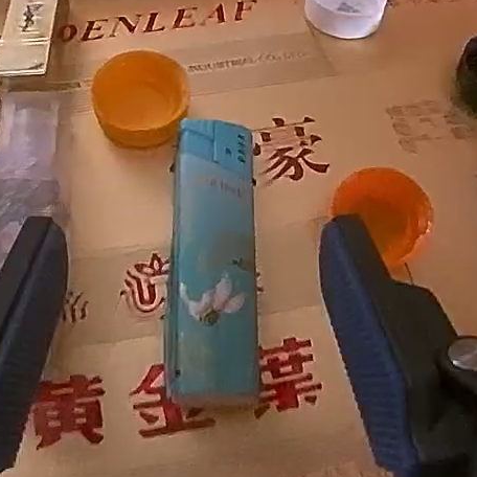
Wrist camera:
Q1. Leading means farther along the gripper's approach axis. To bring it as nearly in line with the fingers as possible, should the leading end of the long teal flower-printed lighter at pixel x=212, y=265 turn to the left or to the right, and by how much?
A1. turn it 3° to the left

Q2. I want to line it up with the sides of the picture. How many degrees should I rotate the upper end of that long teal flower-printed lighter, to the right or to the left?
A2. turn it 2° to the left

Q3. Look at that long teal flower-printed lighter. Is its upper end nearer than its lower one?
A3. no

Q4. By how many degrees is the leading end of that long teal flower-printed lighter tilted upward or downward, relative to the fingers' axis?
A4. 36° upward

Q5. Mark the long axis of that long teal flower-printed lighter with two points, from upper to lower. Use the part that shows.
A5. x=218, y=119 and x=206, y=410

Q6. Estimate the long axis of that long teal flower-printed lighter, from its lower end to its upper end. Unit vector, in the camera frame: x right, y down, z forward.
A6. (0.01, -0.92, 0.39)

